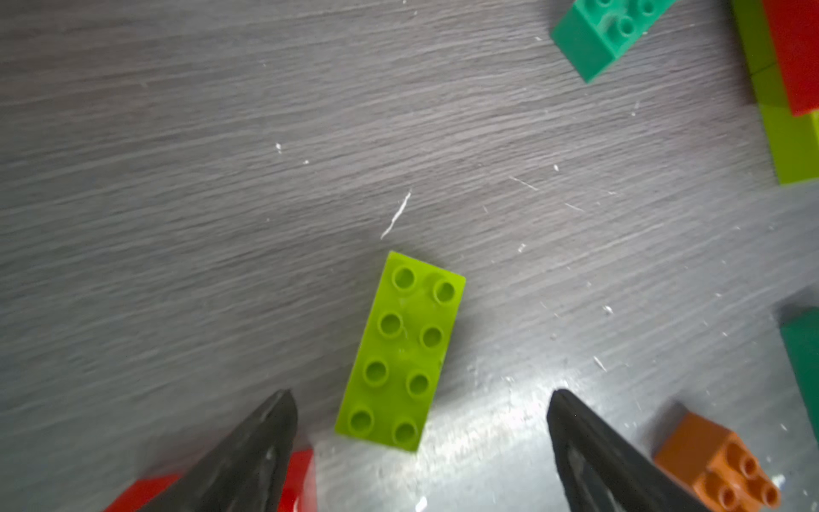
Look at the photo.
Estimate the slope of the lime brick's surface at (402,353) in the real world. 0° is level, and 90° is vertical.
1°
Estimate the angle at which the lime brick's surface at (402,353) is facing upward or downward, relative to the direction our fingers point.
up by 33°
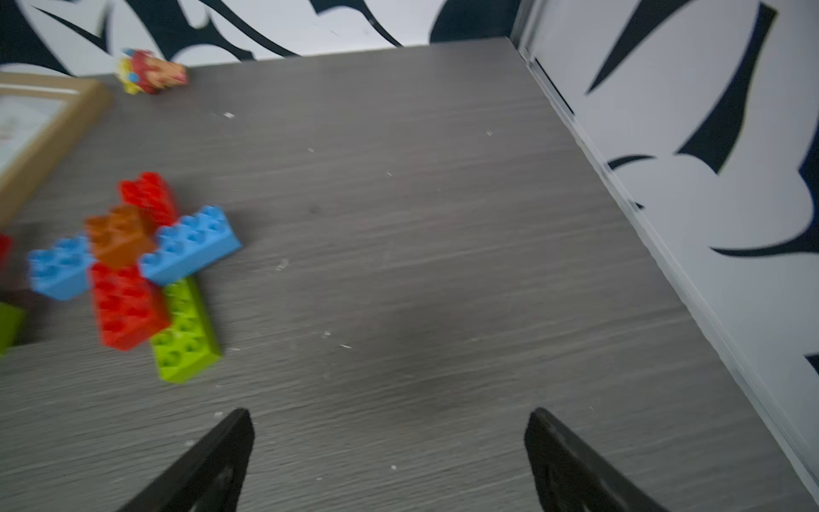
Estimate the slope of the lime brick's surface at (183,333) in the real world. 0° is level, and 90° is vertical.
2°
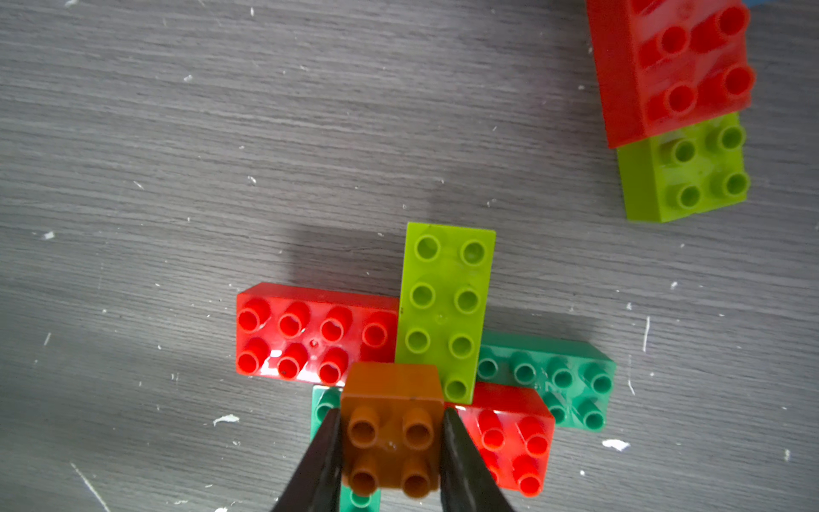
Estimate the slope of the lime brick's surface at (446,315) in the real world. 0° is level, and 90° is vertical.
5°
